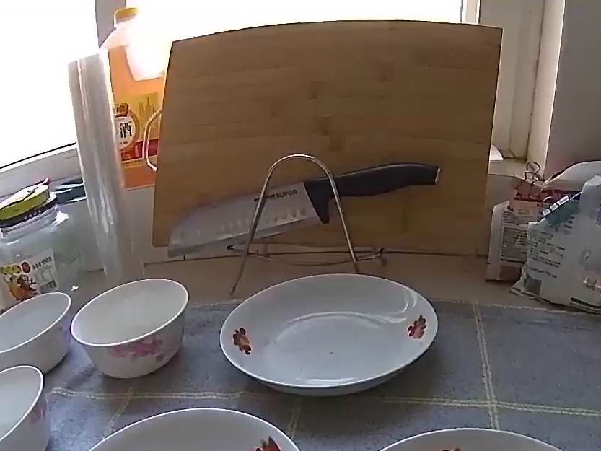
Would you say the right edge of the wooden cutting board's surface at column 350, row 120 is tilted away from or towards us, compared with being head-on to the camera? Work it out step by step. Normal (right, down, forward): (-0.29, -0.03, -0.96)
Result: towards us
